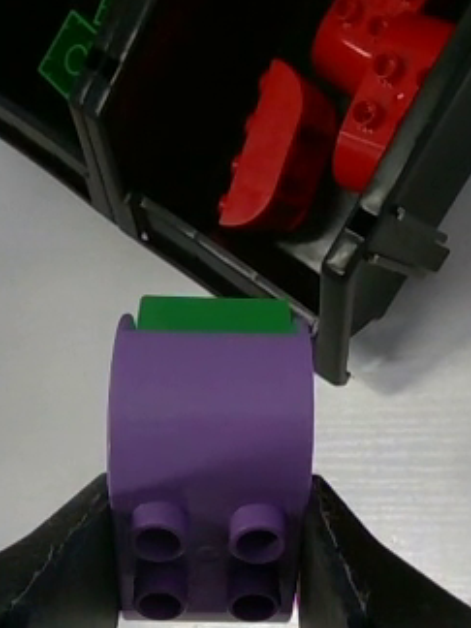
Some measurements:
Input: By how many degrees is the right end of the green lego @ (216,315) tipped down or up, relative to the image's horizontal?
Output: 2° down
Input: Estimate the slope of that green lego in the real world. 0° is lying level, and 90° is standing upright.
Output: 28°
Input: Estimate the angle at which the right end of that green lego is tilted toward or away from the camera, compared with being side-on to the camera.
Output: 3° toward
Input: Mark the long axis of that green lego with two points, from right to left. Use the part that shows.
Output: (295,318) and (136,313)
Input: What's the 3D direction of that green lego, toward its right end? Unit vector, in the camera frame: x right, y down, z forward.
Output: (1.00, 0.03, -0.02)
